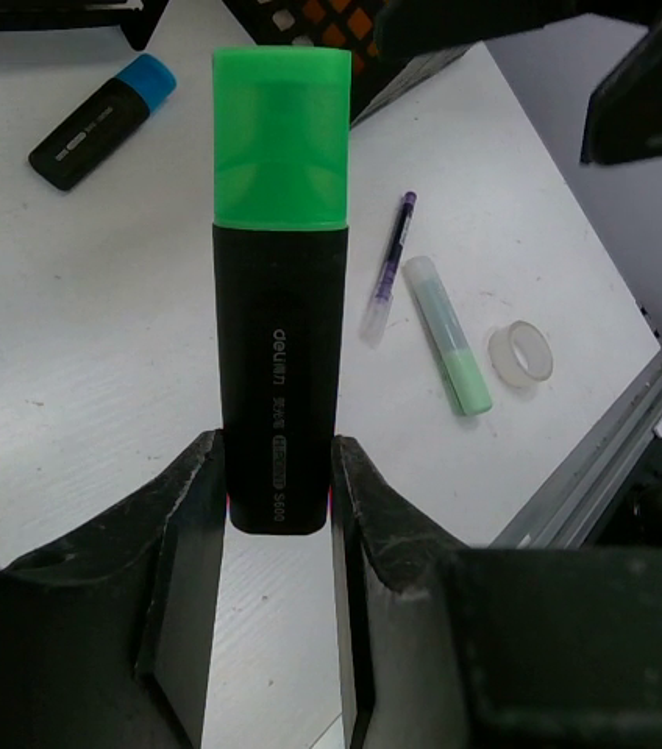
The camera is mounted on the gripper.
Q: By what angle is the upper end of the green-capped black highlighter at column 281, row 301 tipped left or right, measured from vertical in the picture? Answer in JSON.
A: {"direction": "none", "degrees": 0}
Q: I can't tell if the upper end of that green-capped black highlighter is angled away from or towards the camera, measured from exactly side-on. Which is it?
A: Towards
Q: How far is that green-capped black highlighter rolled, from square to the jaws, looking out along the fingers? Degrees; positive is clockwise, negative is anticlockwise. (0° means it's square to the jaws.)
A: 1
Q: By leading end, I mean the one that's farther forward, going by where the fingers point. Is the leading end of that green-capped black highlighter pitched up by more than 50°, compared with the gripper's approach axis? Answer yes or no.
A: Yes
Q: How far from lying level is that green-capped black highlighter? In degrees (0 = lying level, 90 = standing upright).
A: 37°
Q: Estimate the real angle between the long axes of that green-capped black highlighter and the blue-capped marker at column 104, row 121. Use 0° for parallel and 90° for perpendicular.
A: 61°
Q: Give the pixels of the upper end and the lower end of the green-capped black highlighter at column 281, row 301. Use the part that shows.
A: column 280, row 47 and column 282, row 534
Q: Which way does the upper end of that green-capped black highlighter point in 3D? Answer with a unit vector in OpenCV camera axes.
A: [0.03, -0.92, -0.39]
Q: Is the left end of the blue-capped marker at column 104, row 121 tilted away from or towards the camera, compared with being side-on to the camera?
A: Towards
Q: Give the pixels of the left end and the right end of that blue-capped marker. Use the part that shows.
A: column 43, row 177 and column 165, row 65
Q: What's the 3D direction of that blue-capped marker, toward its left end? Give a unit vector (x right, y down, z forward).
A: [-0.38, 0.75, -0.54]
